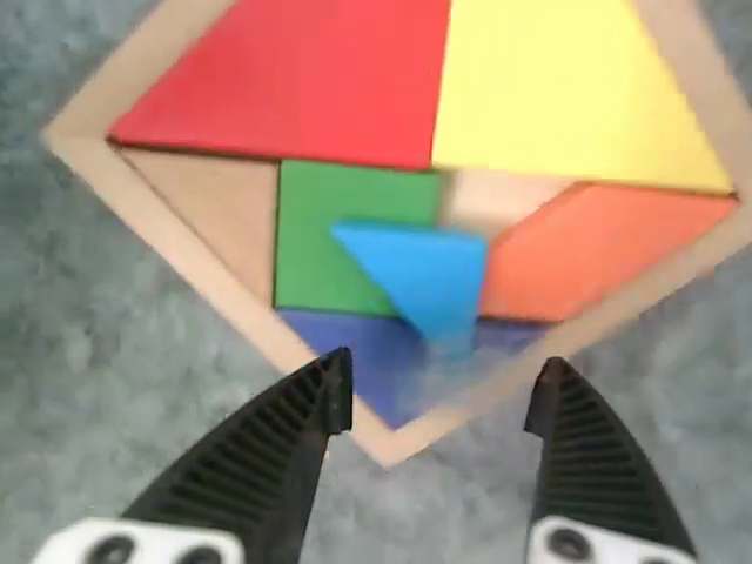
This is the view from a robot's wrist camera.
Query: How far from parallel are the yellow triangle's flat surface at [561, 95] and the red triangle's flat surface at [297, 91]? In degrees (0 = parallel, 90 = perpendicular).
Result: 2 deg
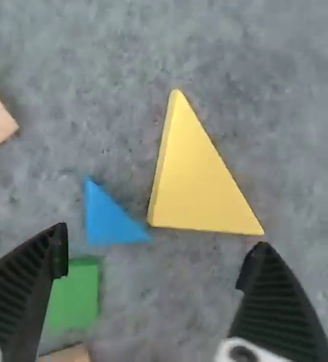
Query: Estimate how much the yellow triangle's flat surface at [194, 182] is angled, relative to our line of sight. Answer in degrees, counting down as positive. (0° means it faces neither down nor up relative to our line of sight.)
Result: 14
